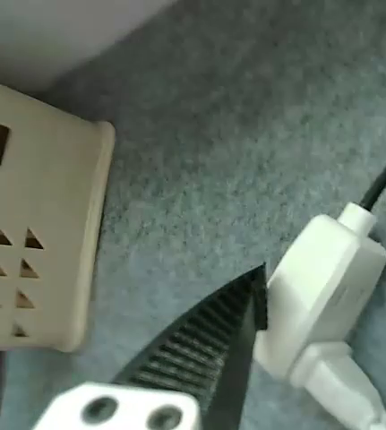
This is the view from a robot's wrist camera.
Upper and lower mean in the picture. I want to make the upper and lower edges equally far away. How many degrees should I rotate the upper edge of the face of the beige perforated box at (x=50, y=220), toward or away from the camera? Turn it 1° away from the camera
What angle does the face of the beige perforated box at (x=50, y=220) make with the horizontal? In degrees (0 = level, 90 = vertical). 86°
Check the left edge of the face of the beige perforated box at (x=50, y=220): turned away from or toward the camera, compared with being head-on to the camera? Toward
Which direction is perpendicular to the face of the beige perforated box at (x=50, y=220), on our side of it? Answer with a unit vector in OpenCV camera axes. (0.69, 0.01, -0.72)
